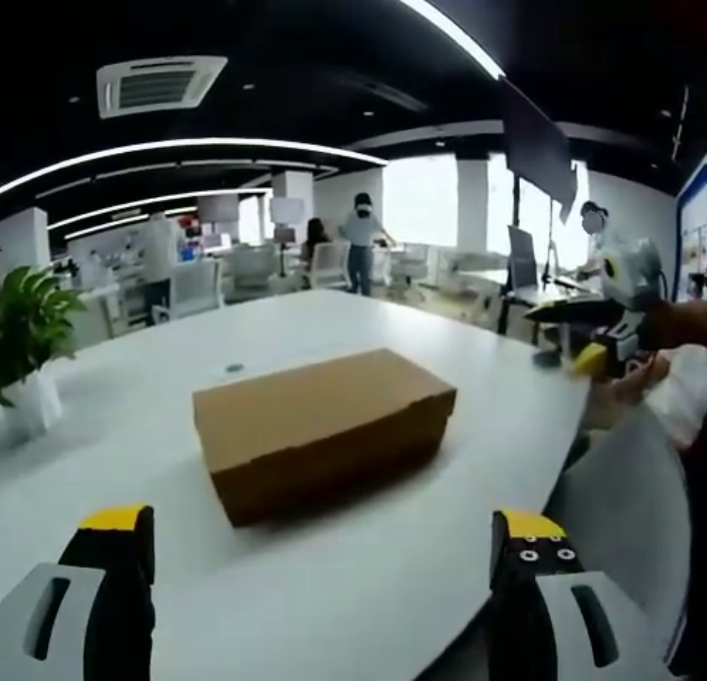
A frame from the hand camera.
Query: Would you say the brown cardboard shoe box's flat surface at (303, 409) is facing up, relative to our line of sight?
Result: Yep
